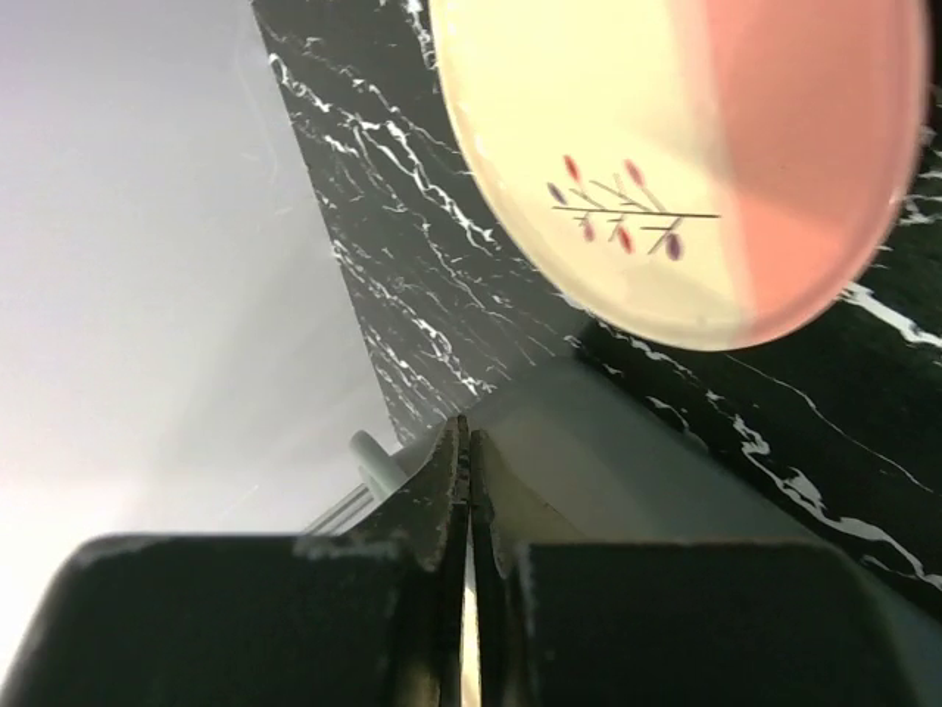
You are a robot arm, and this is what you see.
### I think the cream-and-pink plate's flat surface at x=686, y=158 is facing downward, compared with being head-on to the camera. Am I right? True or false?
True

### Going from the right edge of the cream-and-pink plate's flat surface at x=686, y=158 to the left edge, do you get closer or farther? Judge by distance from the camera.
Farther

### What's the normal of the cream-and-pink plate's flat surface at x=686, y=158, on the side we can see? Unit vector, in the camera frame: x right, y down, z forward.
[-0.75, 0.56, -0.36]

